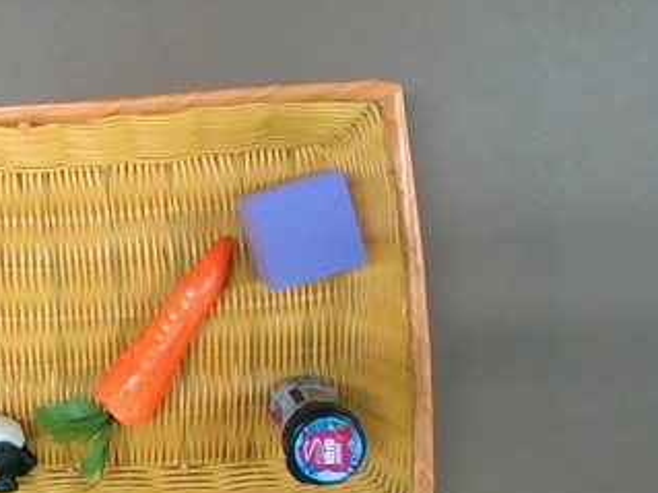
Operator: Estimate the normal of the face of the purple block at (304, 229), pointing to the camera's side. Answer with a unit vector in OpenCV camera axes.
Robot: [0.23, 0.05, -0.97]
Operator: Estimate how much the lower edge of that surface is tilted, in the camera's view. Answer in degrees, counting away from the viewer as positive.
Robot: 2
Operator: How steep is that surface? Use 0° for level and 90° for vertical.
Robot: 1 degree.
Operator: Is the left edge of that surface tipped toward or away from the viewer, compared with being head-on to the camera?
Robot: Toward the viewer.
